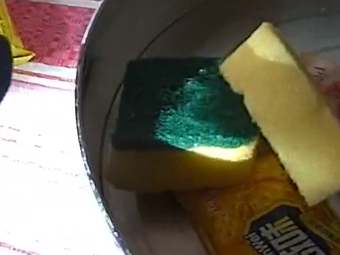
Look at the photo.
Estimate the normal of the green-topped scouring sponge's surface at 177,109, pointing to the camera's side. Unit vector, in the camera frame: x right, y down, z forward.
(-0.04, -0.51, -0.86)
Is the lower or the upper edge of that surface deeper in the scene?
The upper edge
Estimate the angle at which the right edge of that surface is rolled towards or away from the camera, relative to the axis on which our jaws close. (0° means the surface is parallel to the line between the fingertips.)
1 degree towards the camera
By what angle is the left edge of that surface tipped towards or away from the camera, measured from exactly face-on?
2 degrees away from the camera
